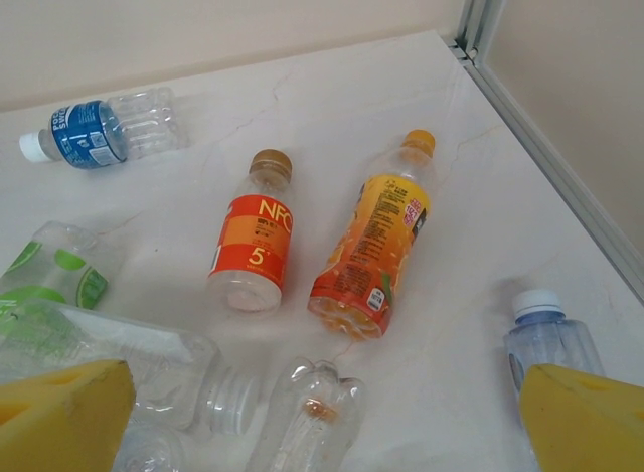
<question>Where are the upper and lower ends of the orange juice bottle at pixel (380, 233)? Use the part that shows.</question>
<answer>(421, 129) and (340, 334)</answer>
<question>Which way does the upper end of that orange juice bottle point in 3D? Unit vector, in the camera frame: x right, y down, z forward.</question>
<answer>x=0.38, y=-0.77, z=0.52</answer>
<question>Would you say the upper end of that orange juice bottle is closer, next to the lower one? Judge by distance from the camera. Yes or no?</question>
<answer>No</answer>
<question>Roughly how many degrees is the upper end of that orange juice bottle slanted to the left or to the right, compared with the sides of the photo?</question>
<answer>21° to the right</answer>
